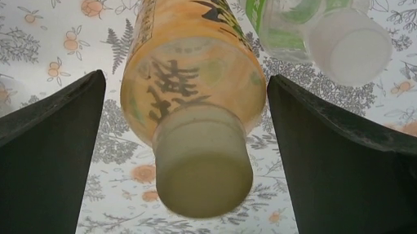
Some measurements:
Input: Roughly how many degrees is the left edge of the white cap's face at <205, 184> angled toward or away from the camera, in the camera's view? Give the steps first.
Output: Normal (right, down, forward): [0.10, 0.58, -0.80]
Result: 8 degrees toward
